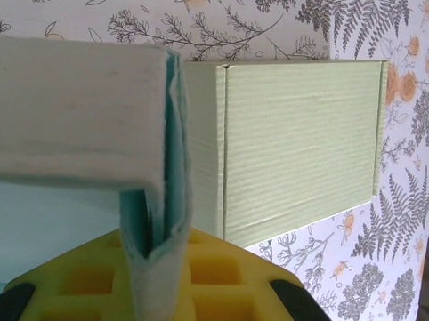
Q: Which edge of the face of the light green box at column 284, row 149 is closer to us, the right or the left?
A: left
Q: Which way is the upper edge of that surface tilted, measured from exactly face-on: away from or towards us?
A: towards
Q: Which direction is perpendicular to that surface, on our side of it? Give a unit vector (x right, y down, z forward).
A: x=0.64, y=0.22, z=-0.74
